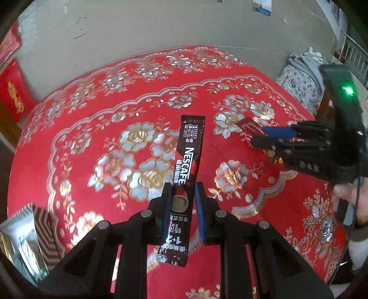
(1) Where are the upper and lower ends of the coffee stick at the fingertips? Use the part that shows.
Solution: (x=192, y=114) and (x=174, y=266)
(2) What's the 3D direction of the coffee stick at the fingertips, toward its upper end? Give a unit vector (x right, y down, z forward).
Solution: [0.12, -0.87, 0.48]
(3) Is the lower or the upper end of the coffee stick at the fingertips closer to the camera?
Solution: lower
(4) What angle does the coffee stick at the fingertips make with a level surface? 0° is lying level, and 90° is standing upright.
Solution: 5°
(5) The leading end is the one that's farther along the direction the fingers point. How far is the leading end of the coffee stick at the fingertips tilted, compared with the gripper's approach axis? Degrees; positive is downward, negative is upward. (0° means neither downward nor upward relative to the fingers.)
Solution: -47
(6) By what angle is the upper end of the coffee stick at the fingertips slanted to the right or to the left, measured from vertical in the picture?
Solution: right by 7°
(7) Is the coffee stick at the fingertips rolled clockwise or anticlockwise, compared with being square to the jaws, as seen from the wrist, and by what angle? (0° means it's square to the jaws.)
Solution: clockwise by 10°
